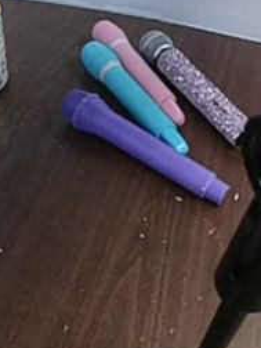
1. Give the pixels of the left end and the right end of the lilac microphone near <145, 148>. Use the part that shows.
<65, 98> and <224, 197>
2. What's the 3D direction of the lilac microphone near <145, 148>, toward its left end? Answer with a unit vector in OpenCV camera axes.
(-0.79, -0.52, 0.32)
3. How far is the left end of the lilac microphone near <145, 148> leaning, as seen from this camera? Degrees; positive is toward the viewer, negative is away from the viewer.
-20
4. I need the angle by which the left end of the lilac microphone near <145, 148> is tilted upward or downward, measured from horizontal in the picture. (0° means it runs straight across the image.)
Upward by 32°
